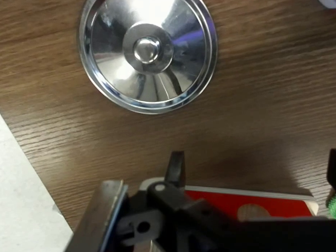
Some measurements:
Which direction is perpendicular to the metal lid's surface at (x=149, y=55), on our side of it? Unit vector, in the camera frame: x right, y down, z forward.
(-0.16, 0.37, -0.92)
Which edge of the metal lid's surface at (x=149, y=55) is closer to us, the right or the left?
right
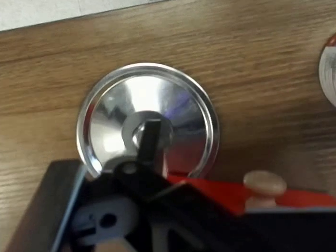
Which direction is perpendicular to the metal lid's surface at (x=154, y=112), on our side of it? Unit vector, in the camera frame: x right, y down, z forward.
(-0.14, 0.19, -0.97)
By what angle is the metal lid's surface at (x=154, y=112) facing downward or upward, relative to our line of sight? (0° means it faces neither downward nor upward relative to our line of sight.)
9° down
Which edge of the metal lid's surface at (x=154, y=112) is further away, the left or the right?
left
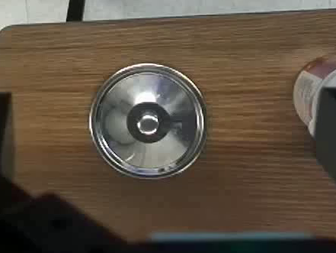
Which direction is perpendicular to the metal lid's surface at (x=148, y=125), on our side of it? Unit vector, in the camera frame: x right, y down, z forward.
(-0.02, 0.17, -0.99)
